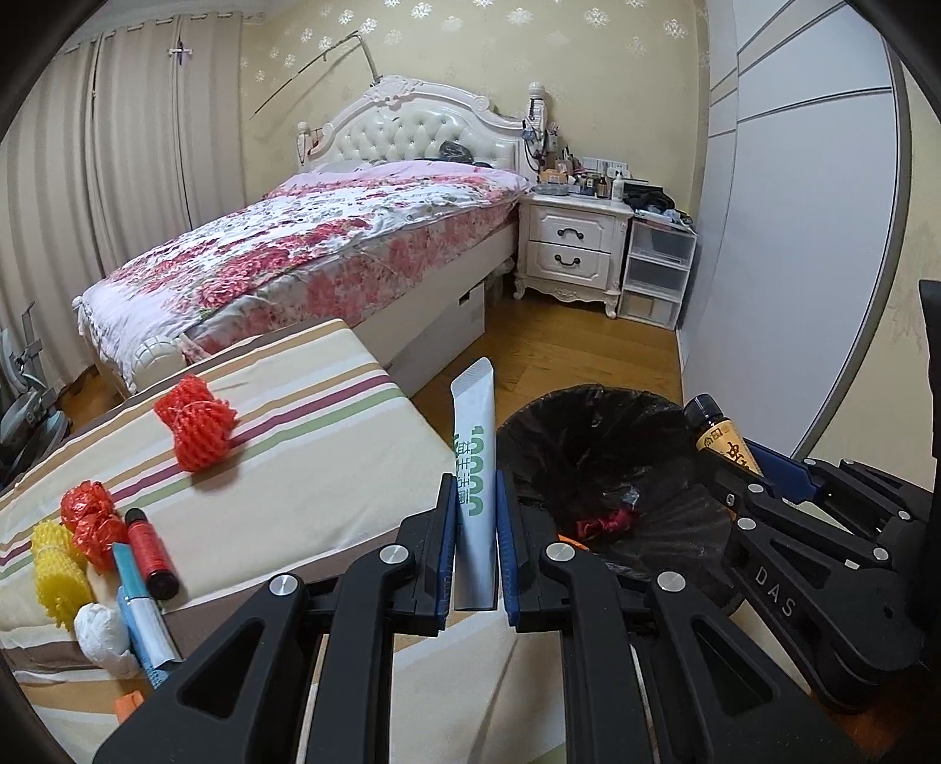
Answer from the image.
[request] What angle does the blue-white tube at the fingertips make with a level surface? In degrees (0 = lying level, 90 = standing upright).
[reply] 13°
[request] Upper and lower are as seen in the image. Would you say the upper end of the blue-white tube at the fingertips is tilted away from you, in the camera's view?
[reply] yes
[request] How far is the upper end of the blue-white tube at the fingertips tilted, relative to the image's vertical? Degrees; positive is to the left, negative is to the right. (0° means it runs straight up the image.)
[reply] 0
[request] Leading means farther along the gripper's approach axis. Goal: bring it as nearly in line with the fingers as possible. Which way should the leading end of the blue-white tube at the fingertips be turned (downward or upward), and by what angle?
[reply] turn it downward by 38°
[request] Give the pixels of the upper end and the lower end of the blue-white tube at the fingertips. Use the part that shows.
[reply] (477,358) and (476,610)
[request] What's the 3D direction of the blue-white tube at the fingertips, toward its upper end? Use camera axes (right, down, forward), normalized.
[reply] (0.01, -0.78, 0.63)
